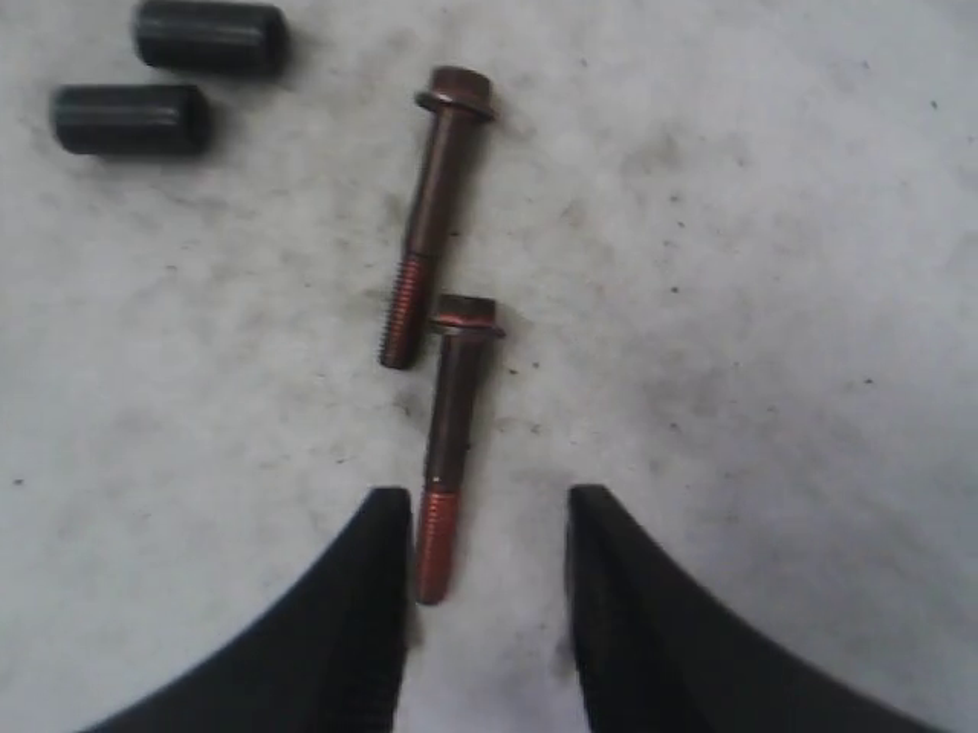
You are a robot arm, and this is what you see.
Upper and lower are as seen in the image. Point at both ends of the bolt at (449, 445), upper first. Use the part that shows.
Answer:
(472, 297) and (424, 603)
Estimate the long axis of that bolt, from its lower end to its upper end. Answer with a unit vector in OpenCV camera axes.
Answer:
x=0.15, y=-0.98, z=-0.10
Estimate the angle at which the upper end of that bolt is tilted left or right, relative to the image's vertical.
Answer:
Right by 9°.
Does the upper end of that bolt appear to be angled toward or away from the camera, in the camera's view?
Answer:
Toward.
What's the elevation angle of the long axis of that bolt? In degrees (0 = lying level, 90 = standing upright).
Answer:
5°.
